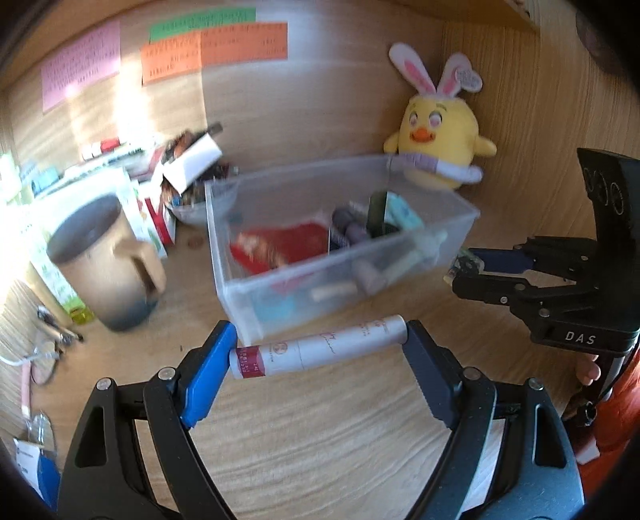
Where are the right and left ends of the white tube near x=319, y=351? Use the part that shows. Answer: x=406, y=327 and x=230, y=366
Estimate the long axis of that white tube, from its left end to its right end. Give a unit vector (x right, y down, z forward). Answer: x=0.97, y=-0.15, z=0.21
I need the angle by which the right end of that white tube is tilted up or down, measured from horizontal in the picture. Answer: up by 12°
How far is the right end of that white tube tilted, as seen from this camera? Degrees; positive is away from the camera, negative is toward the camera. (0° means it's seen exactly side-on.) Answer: 9
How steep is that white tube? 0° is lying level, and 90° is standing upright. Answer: 1°
